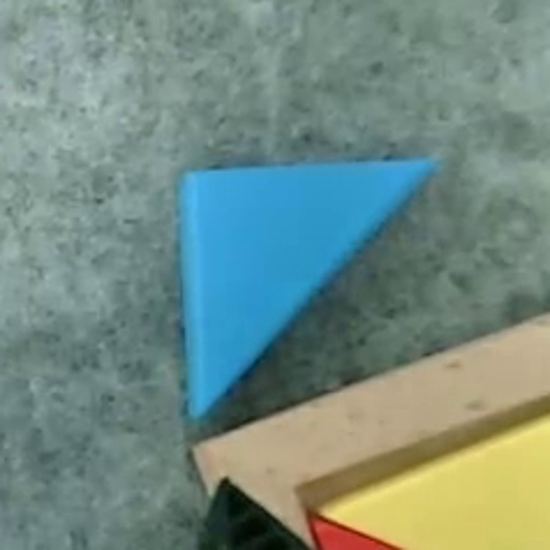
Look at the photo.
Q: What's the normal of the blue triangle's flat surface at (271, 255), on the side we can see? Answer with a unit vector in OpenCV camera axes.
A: (0.15, -0.12, -0.98)
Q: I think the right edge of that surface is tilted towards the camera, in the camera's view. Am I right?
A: No.
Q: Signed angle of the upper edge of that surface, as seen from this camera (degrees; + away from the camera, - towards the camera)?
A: 8
